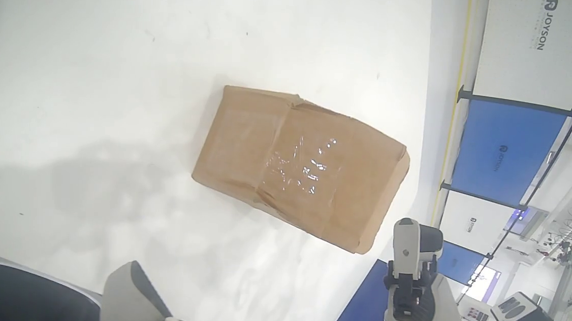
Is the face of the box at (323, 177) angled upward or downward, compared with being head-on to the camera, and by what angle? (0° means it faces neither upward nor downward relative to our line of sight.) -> 8 degrees up
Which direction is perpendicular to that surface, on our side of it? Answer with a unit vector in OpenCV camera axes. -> (-0.06, -0.19, -0.98)
